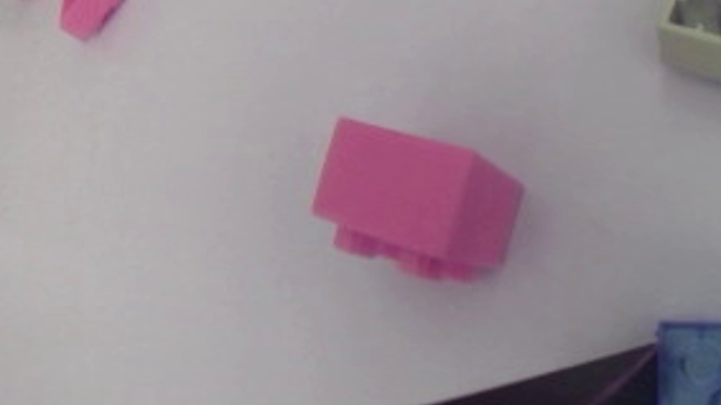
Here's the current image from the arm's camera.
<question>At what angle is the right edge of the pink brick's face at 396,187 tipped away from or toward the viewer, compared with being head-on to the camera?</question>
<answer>Toward by 28 degrees.</answer>
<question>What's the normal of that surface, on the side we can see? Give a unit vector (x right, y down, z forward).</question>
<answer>[-0.52, -0.15, -0.84]</answer>
